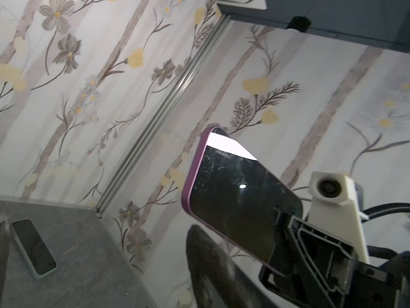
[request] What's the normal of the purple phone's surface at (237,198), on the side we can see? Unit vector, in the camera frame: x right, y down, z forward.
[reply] (0.76, 0.03, -0.65)
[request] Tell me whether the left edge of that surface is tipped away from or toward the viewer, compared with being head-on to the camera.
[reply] Toward.
